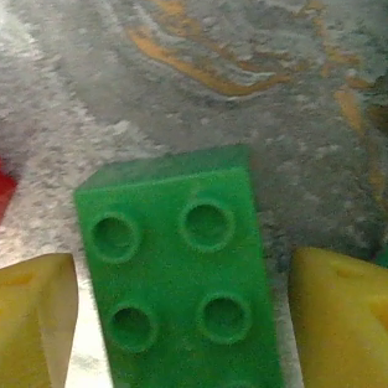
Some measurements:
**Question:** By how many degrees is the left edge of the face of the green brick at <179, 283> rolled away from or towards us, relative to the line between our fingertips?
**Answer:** away from us by 7 degrees

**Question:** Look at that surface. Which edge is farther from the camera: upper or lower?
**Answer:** the lower edge

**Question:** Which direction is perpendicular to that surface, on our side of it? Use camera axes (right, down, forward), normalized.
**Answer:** (-0.09, 0.28, -0.96)

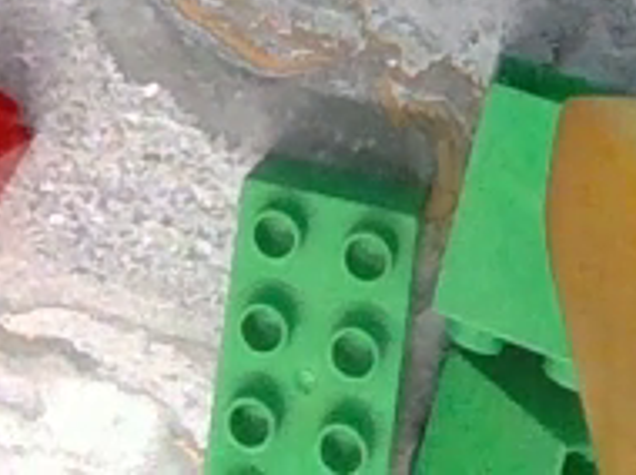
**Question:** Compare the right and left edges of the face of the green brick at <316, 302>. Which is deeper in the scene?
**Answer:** the left edge

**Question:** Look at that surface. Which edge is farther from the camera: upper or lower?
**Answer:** the lower edge

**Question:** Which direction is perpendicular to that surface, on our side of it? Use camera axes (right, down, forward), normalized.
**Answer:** (-0.19, 0.24, -0.95)

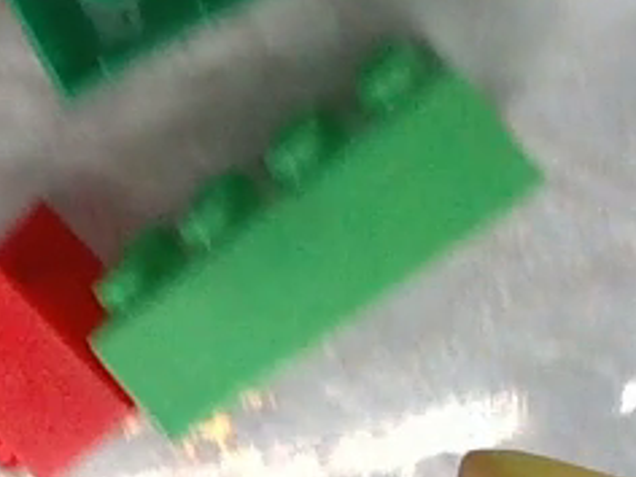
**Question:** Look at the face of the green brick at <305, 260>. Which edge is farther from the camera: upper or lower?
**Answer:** the lower edge

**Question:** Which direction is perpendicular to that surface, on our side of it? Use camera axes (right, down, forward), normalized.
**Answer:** (0.02, 0.33, -0.94)

